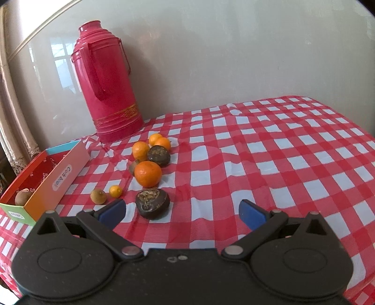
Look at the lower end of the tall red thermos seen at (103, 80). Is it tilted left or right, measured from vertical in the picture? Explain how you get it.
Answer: Ends: lower (122, 139); upper (90, 21)
Result: Right
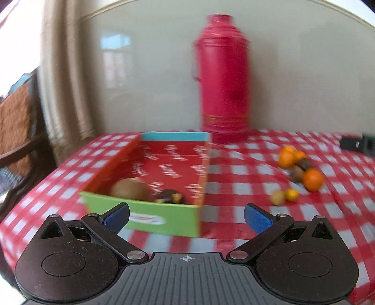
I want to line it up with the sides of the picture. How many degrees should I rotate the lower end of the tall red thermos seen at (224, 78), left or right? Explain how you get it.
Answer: Ends: lower (225, 143); upper (218, 14)
Result: Turn it left by 3°
